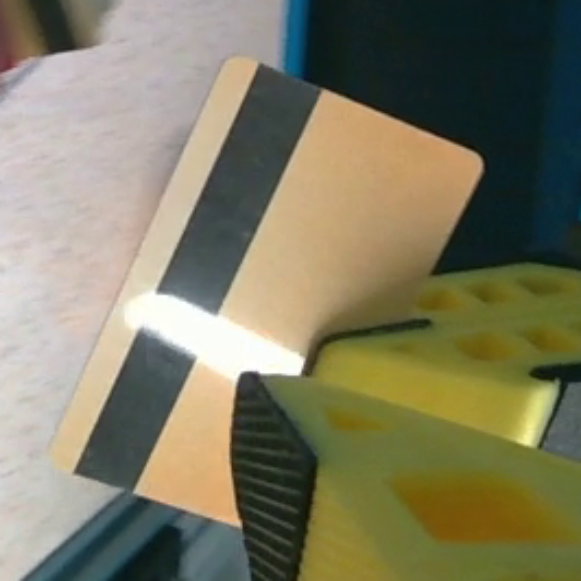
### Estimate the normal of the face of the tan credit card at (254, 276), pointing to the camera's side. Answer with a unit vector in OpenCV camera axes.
[0.32, 0.39, -0.86]

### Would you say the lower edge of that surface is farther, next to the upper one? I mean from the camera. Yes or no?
yes

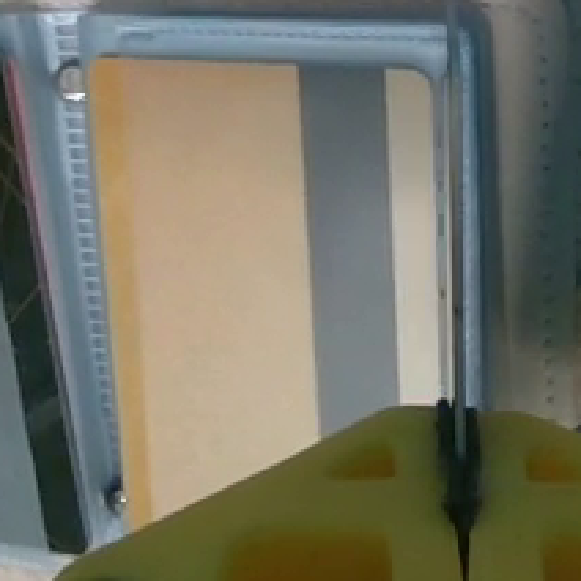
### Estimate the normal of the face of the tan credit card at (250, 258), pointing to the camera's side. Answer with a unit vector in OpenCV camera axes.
[-0.47, 0.35, -0.81]

